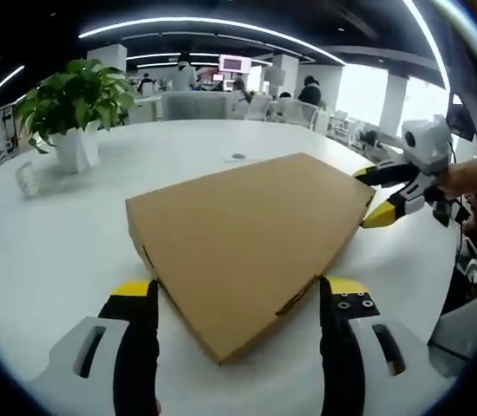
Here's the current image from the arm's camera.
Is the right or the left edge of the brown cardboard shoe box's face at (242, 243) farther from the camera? The right edge
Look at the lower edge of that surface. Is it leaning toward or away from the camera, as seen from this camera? Toward the camera
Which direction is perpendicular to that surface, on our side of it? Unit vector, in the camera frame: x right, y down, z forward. [0.12, -0.78, -0.61]
